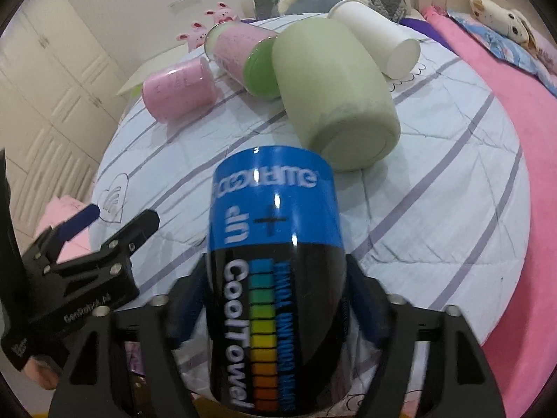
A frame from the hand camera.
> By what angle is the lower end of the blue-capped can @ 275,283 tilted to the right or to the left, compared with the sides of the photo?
3 degrees right
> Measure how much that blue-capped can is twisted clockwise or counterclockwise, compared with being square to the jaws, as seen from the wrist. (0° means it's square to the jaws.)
3 degrees CCW
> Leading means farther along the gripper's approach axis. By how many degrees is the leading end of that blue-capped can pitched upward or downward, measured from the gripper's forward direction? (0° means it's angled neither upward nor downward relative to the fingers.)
51 degrees up
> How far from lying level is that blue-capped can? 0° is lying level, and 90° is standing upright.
2 degrees
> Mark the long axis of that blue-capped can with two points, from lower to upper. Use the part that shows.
282,416 and 269,146
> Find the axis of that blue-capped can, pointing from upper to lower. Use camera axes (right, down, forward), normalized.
x=0.05, y=0.92, z=-0.38
